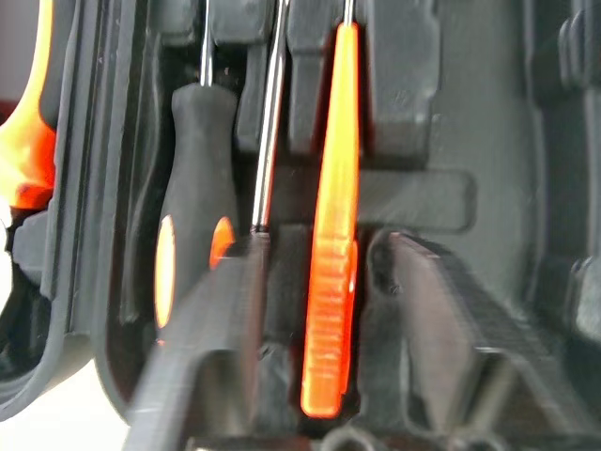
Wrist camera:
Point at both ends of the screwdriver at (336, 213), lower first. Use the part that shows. (322, 418) and (350, 0)
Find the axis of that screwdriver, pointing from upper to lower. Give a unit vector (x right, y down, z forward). x=-0.08, y=0.99, z=-0.11
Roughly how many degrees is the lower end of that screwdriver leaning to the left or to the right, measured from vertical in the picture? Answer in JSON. {"direction": "left", "degrees": 4}
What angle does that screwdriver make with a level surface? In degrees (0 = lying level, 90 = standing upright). 4°.
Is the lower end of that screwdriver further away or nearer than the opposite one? Nearer.
